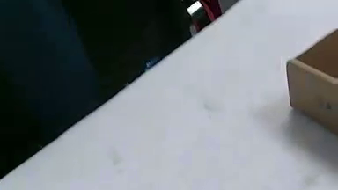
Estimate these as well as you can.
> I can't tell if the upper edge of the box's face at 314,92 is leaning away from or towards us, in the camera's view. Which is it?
Towards
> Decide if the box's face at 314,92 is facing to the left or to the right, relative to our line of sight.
Left
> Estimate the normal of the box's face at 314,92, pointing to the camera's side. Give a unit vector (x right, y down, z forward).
x=-0.82, y=0.50, z=-0.28
